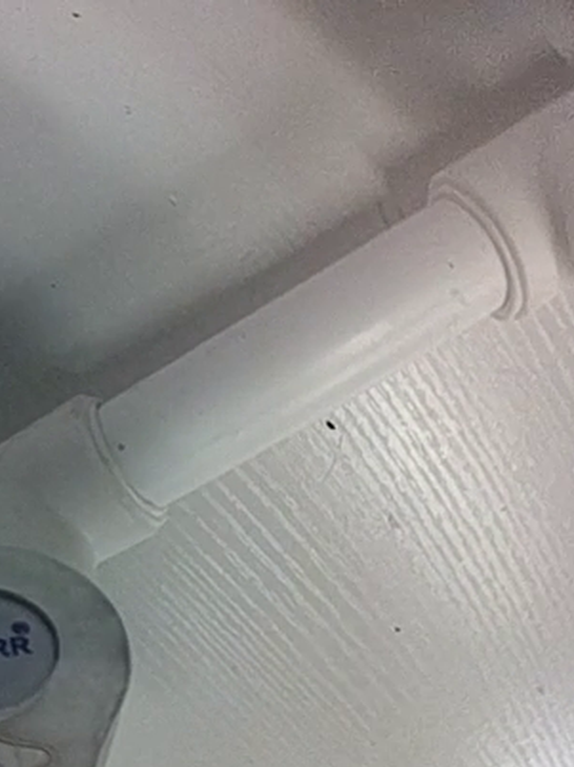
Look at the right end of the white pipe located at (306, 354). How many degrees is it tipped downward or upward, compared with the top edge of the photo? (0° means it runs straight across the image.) up by 32 degrees
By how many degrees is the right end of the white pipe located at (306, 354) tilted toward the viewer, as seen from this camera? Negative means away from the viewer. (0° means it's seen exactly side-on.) -4
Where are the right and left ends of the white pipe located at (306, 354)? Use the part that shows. (489, 236) and (119, 466)
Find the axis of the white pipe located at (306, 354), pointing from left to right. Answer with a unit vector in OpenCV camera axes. (0.86, -0.51, 0.02)
